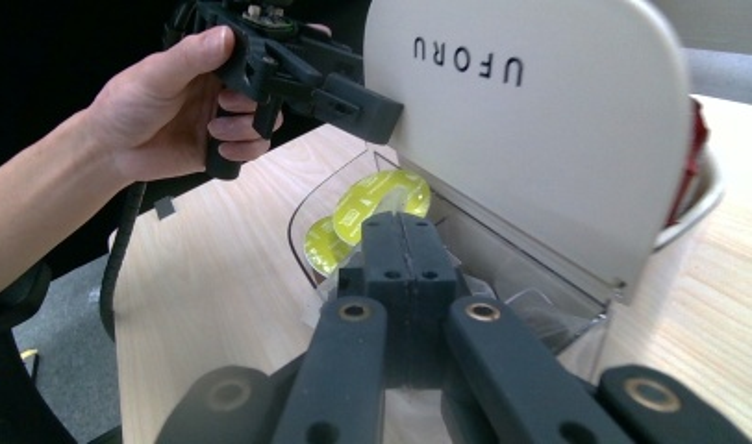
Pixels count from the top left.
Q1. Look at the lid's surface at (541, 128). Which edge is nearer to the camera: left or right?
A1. The right edge.

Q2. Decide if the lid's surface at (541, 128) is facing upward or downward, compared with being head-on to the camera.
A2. Downward.

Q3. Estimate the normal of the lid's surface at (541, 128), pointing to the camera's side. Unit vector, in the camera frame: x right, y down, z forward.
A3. (-0.86, 0.34, -0.38)

